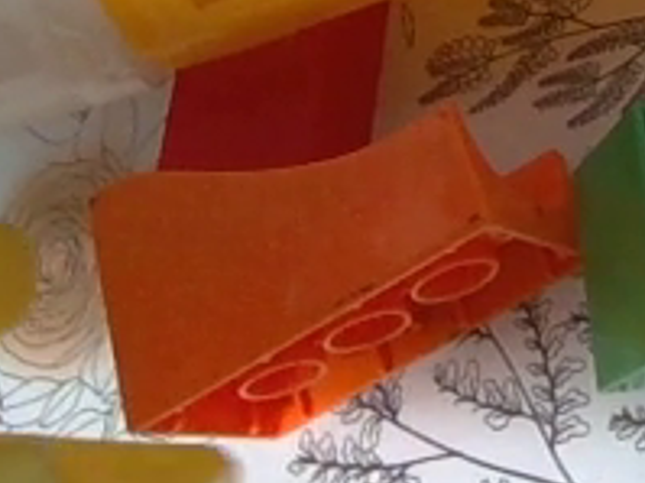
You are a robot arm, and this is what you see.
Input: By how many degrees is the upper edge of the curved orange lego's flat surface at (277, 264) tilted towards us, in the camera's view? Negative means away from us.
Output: -12
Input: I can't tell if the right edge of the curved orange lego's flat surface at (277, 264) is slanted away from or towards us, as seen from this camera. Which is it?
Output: Towards
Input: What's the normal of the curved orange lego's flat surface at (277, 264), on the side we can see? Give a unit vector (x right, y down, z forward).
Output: (-0.63, -0.16, -0.76)
